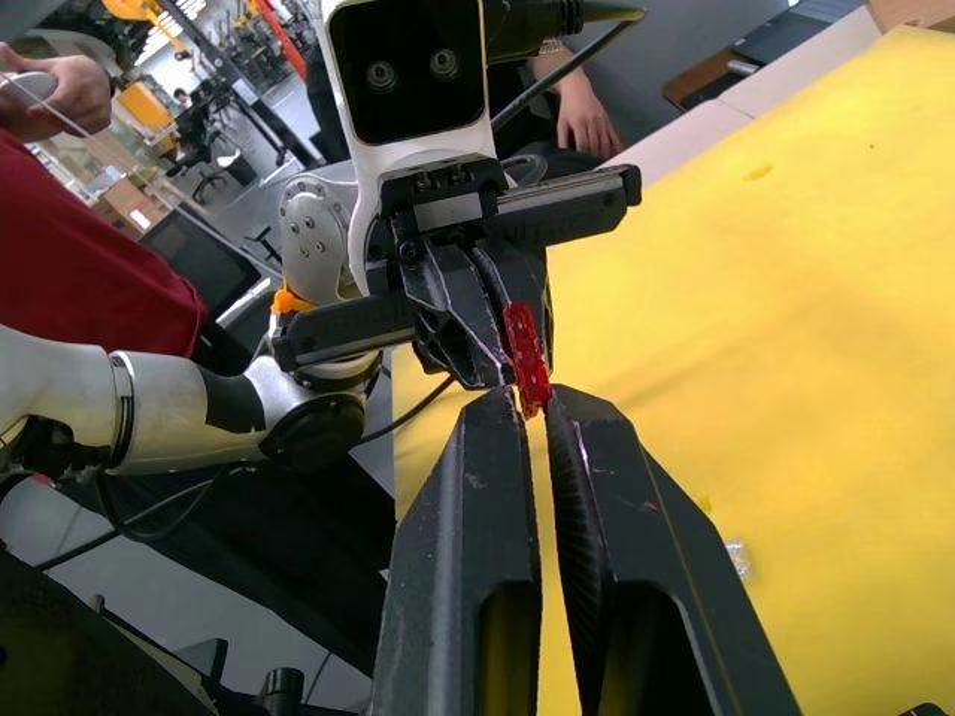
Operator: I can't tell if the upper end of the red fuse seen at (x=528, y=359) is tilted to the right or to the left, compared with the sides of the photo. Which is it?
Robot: To the left
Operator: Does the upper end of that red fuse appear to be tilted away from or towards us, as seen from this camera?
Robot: Away from us
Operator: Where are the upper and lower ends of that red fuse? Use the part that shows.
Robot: (x=517, y=302) and (x=539, y=416)
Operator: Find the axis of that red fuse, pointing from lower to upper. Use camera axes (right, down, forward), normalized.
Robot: [-0.11, -0.81, 0.57]
